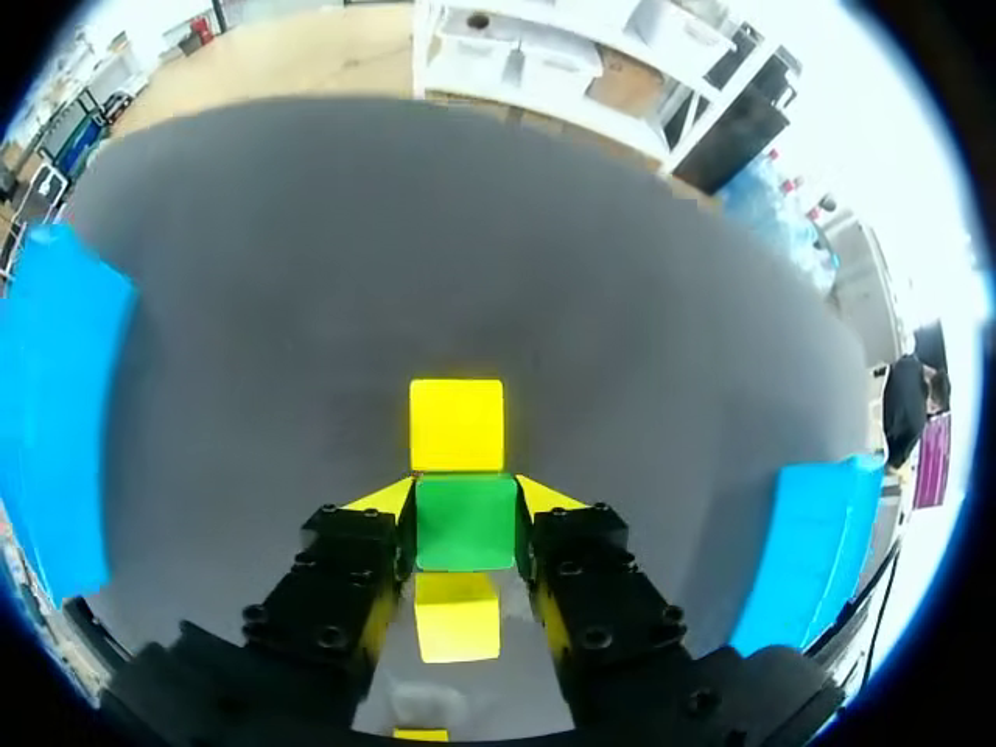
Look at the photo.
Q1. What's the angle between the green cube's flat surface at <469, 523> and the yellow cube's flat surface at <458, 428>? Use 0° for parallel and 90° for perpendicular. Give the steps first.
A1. Normal (right, down, forward): (0.12, -0.09, -0.99)
Other normal: (0.07, -0.16, -0.98)
Result: 5 deg

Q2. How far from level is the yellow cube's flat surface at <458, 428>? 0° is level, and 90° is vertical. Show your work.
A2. Normal (right, down, forward): (0.07, -0.16, -0.98)
Up: (0.19, -0.16, -0.97)
Result: 7 deg

